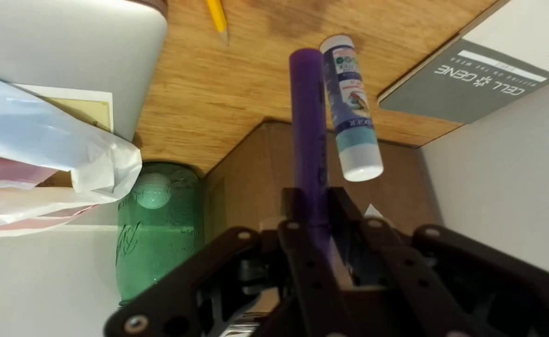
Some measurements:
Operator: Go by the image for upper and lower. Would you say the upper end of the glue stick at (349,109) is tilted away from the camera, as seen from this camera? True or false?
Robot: True
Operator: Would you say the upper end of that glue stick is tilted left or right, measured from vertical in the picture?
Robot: Left
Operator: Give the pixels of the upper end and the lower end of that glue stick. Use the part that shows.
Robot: (335,35) and (362,181)
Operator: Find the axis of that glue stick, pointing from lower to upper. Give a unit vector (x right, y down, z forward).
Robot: x=-0.10, y=-0.95, z=0.30
